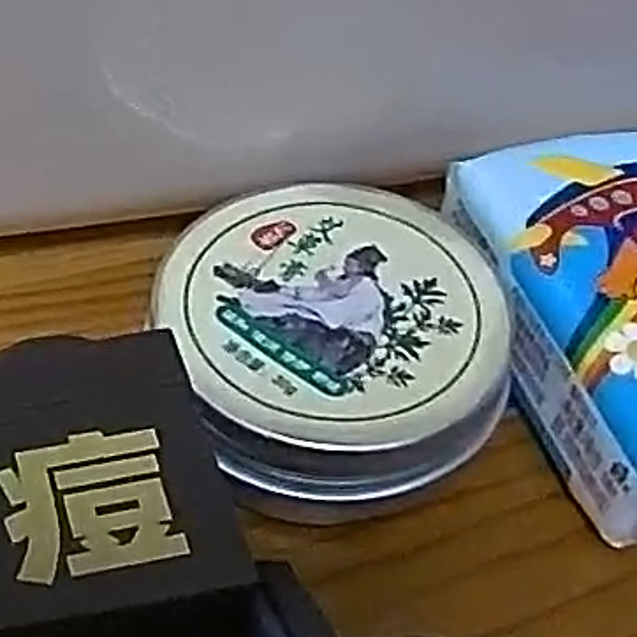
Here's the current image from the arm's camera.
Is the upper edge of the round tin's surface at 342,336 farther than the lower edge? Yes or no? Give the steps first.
Normal (right, down, forward): (0.11, -0.67, -0.73)
Result: Yes

